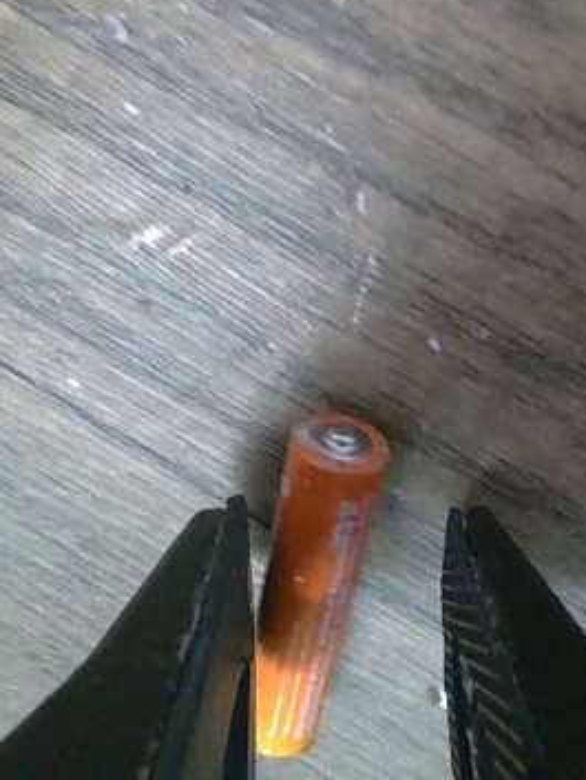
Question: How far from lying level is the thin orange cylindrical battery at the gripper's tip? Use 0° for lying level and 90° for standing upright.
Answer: 2°.

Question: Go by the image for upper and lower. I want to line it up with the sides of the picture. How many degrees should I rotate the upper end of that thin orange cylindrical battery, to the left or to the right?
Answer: Turn it 10° left.

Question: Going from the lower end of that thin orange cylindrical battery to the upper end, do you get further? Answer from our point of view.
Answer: No.

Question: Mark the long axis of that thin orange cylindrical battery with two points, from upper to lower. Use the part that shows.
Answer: (x=341, y=414) and (x=279, y=757)

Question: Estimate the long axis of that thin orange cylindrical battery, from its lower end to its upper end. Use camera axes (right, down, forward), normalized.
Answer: (0.13, -0.86, -0.49)

